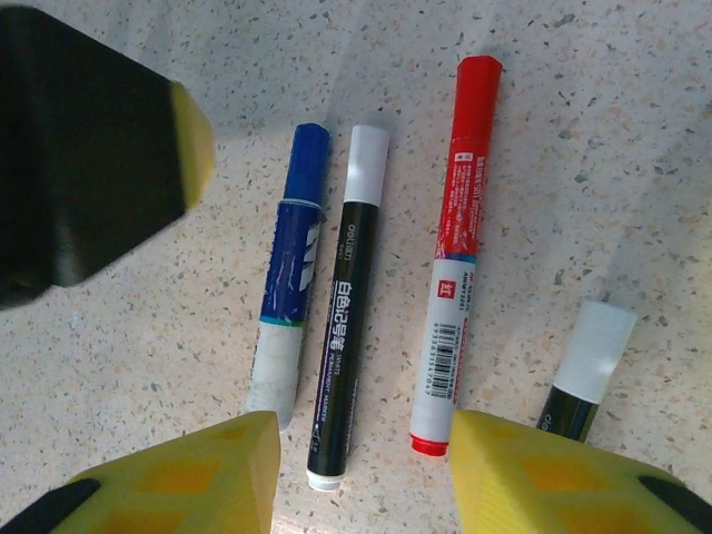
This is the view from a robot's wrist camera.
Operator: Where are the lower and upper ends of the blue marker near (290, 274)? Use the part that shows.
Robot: (267, 428) and (312, 124)
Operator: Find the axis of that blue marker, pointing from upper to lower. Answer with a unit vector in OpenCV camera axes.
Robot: (-0.14, 0.99, -0.09)
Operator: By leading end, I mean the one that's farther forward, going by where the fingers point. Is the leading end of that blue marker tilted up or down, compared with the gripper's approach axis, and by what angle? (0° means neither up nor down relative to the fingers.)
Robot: Up by 59 degrees
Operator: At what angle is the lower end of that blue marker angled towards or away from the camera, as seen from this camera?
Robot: Towards by 3 degrees
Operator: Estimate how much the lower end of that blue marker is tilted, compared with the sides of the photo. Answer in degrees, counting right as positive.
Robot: -8
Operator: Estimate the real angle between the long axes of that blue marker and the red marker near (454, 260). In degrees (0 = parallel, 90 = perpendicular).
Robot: 1 degree
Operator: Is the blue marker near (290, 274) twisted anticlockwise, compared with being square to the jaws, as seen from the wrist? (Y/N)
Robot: N
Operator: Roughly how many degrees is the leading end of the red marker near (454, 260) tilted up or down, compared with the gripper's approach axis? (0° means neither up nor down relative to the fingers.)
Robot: Up by 60 degrees
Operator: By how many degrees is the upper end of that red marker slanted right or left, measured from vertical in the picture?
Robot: Right by 8 degrees
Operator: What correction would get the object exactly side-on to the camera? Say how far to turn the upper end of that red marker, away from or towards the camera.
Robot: Turn it towards the camera by 8 degrees
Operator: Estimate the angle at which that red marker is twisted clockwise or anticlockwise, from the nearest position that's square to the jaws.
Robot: Clockwise by 10 degrees
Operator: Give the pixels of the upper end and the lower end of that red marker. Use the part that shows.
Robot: (480, 55) and (427, 455)
